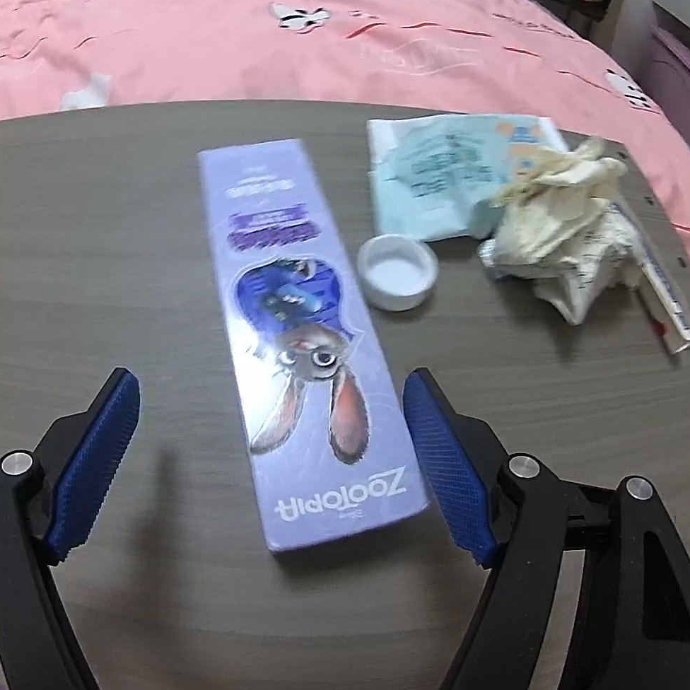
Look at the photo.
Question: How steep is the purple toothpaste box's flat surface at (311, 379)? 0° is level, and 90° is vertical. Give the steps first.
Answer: Normal (right, down, forward): (0.08, -0.42, -0.91)
Up: (0.13, -0.45, -0.88)
Result: 3°

